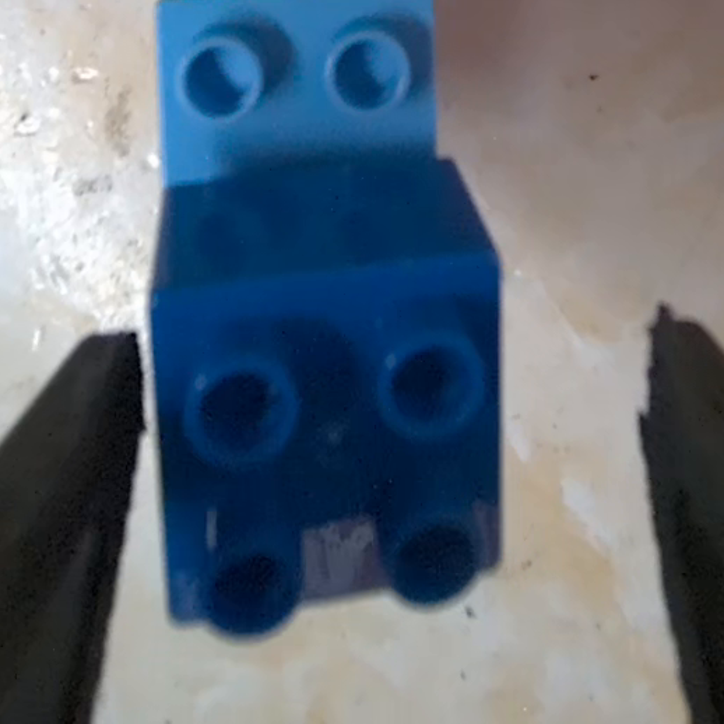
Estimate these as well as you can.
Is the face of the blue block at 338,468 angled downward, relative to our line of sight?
yep
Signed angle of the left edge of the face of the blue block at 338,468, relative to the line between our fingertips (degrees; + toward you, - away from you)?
8
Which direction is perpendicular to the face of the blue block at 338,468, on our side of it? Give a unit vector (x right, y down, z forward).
[0.11, 0.50, -0.86]
